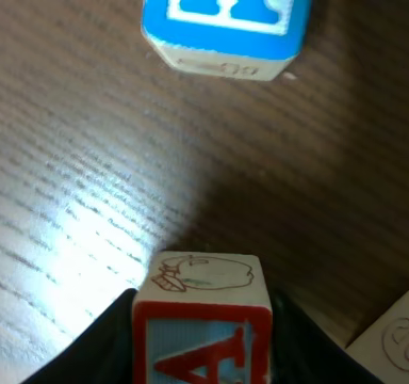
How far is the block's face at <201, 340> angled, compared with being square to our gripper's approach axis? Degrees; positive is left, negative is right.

1

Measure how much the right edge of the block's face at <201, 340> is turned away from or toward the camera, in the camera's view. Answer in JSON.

{"direction": "toward", "degrees": 1}

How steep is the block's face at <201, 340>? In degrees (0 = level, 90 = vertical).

6°

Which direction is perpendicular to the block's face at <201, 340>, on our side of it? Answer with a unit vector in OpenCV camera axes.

(0.00, 0.07, -1.00)

